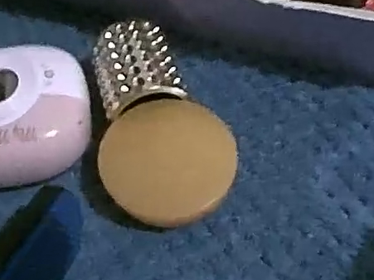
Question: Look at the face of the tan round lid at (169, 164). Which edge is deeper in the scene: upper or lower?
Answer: The upper edge

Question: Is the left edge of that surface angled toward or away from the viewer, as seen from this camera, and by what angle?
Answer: Away from the viewer by 6°

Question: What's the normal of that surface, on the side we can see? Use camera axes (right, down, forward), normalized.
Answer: [-0.07, -0.49, -0.87]

